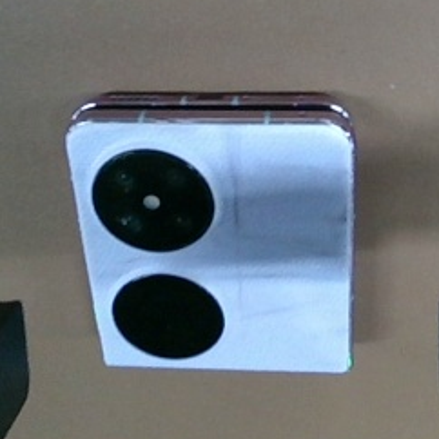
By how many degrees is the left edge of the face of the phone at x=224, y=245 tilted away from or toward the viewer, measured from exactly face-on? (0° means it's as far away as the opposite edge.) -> Away by 6°.
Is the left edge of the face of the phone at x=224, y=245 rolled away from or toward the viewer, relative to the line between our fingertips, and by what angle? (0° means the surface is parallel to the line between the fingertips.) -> Away by 2°.
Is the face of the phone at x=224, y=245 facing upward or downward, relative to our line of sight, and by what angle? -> Down by 39°.
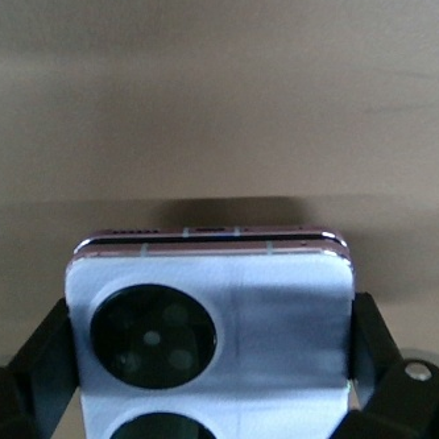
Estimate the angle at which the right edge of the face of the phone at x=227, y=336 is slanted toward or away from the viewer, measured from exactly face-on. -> Away by 3°.
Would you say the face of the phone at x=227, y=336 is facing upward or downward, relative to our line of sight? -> Down.
